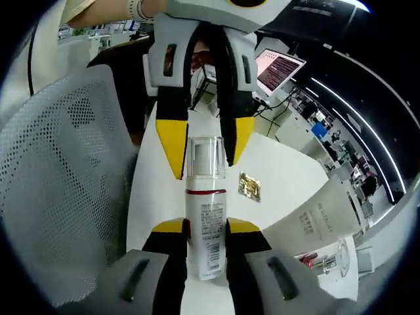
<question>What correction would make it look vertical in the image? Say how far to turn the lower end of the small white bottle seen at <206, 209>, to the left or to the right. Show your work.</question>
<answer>Ends: lower <208, 279>; upper <205, 136>
Result: turn it left by 1°</answer>
